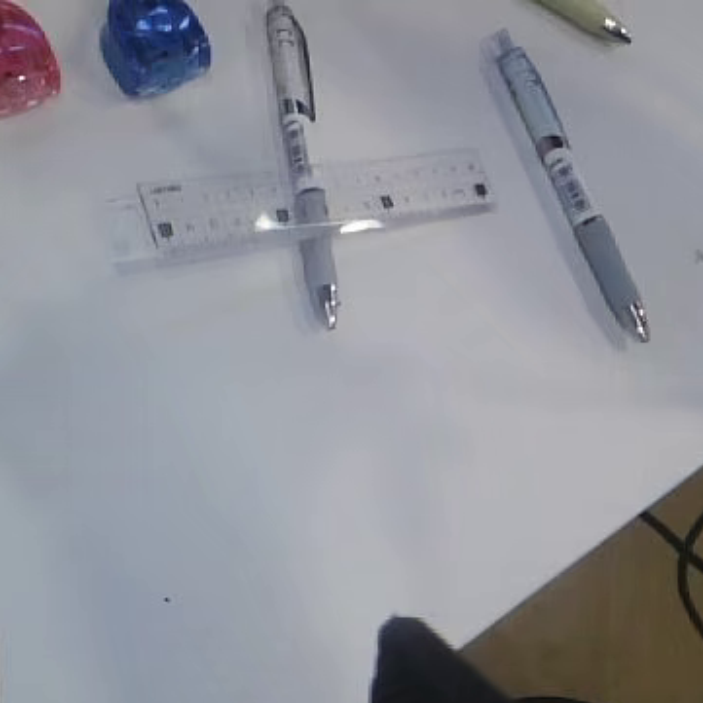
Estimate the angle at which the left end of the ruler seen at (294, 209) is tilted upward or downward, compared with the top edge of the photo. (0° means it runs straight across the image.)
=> Down by 8 deg
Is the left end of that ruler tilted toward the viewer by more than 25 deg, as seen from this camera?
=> Yes
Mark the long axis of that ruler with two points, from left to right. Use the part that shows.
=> (109, 234) and (492, 182)
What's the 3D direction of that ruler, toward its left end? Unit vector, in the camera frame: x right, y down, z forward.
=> x=-0.80, y=0.16, z=-0.58
